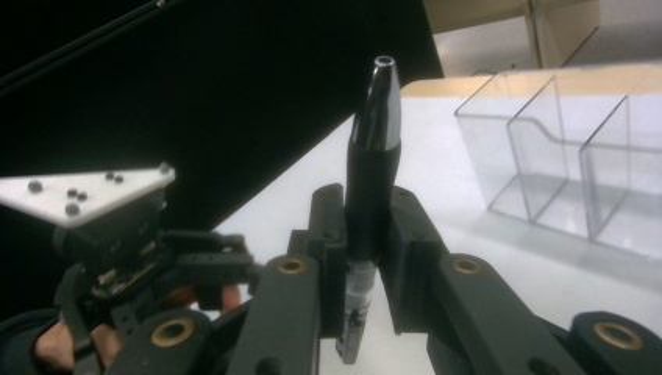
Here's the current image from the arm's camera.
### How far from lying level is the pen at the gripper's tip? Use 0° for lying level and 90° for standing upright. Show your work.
Ends: lower 350,364; upper 385,56
Axis, upper to lower (right, down, forward): [-0.03, 0.82, 0.58]
Up: [-0.45, -0.75, -0.49]
Result: 62 degrees.

